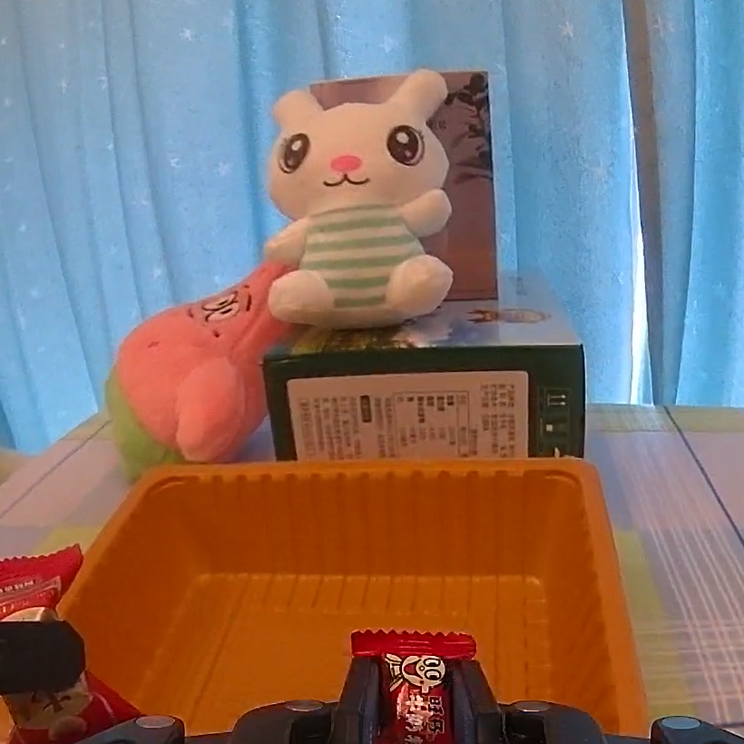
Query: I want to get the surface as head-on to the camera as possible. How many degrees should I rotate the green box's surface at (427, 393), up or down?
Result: Turn it 16 degrees up.
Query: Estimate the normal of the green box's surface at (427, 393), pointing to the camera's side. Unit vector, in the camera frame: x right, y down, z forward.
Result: (-0.15, 0.25, -0.96)
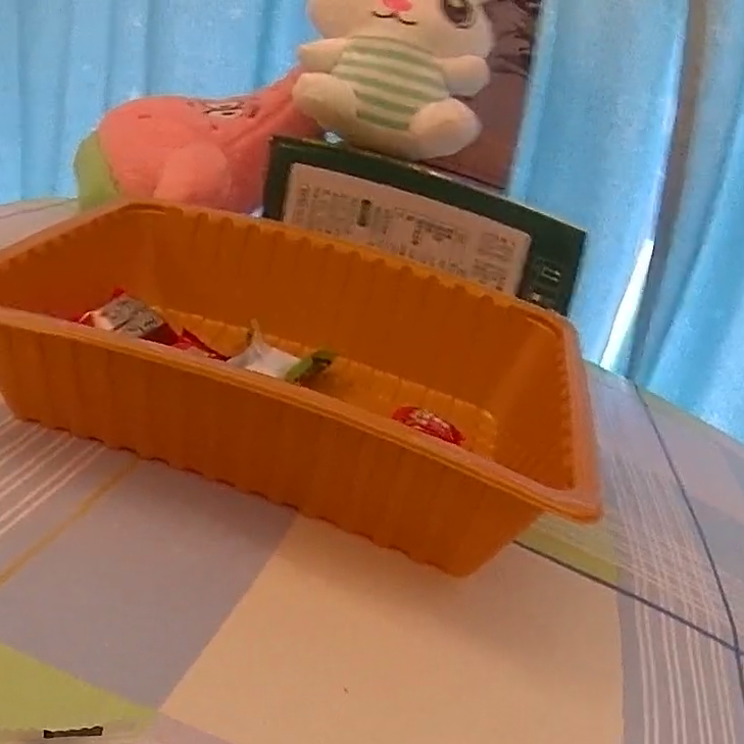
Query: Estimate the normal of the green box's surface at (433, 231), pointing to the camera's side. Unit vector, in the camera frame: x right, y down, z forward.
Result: (-0.14, 0.22, -0.96)
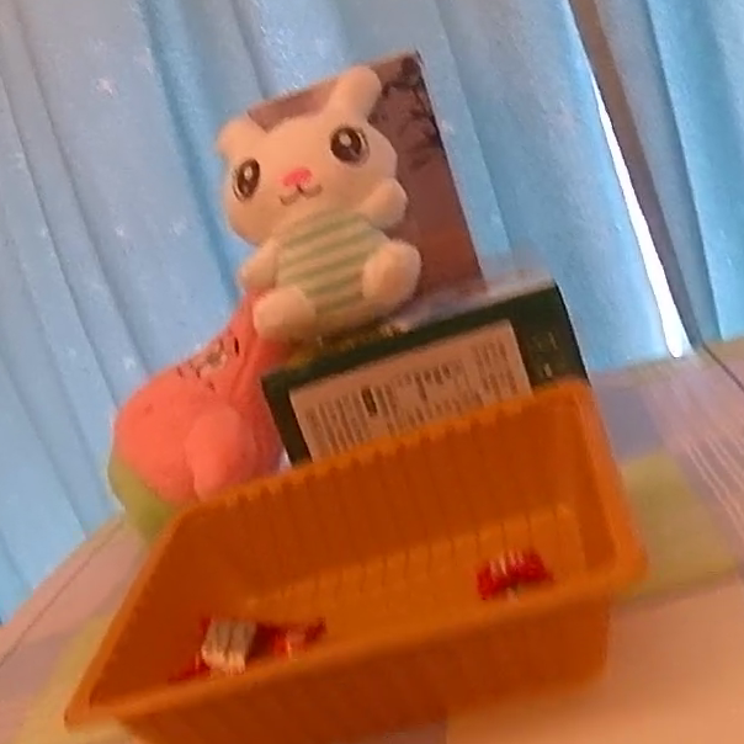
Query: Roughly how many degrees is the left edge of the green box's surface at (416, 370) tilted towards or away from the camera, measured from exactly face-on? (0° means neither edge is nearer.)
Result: 6 degrees away.
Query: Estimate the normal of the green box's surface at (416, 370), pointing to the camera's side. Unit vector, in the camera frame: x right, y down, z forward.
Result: (-0.14, 0.17, -0.97)
